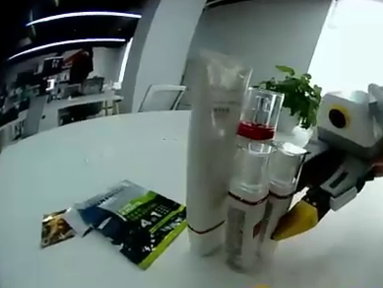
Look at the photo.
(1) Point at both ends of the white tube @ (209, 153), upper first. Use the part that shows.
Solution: (227, 53) and (207, 254)
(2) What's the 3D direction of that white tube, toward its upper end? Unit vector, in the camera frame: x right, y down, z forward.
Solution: [0.06, -0.98, -0.21]
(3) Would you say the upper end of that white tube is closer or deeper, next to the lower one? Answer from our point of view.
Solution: Closer.
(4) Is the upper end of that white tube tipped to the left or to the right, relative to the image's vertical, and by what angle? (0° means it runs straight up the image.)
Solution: 6° right.
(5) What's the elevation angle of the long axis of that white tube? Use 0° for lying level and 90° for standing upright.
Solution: 86°.
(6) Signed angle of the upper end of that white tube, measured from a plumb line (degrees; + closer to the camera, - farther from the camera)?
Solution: -4
